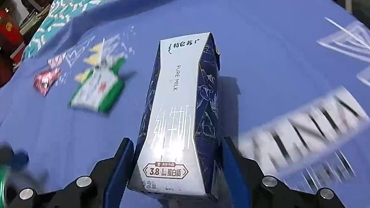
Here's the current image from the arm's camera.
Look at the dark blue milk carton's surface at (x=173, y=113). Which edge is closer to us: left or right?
Right
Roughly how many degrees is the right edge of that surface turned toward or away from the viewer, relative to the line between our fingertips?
Toward by 21°
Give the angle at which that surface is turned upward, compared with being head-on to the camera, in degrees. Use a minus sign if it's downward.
31
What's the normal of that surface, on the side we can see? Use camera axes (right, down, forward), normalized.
(-0.32, -0.52, -0.80)
